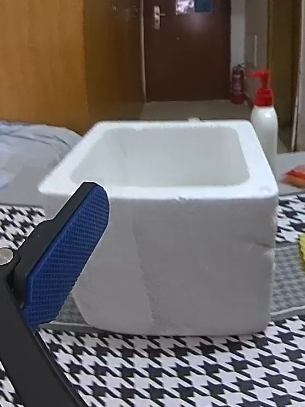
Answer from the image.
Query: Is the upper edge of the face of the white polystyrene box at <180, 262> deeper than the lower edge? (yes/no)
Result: no
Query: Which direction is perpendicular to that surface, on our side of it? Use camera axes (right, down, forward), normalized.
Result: (-0.13, 0.52, -0.84)
